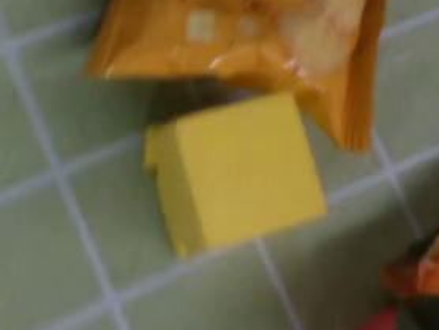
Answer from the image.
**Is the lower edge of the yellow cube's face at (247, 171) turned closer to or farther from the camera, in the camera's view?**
Closer.

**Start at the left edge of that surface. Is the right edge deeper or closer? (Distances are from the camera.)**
Deeper.

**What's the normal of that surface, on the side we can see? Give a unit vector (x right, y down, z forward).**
[0.30, -0.20, -0.93]

